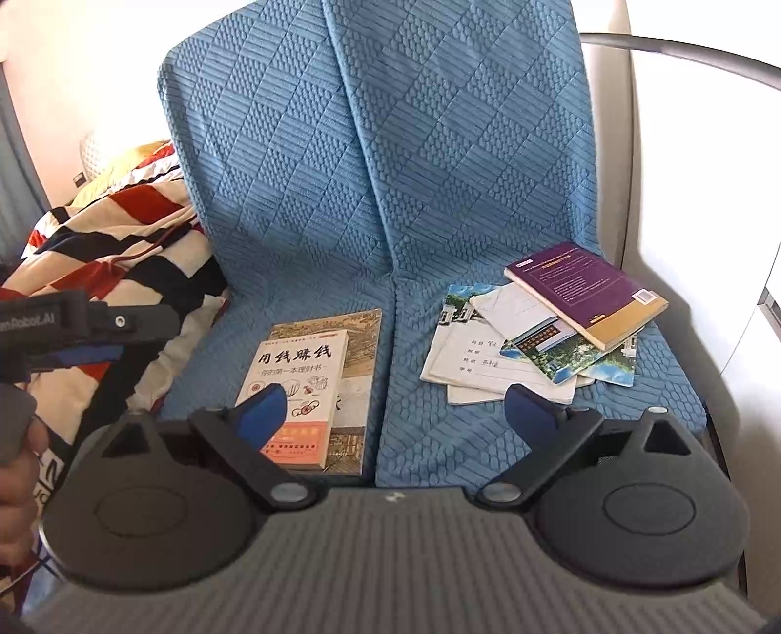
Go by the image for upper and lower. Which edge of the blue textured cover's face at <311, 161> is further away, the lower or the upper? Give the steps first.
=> Normal (right, down, forward): (-0.16, 0.60, -0.78)
Result: Lower.
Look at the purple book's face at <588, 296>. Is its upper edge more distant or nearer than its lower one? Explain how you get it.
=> Normal (right, down, forward): (-0.20, -0.75, -0.63)
Result: More distant.
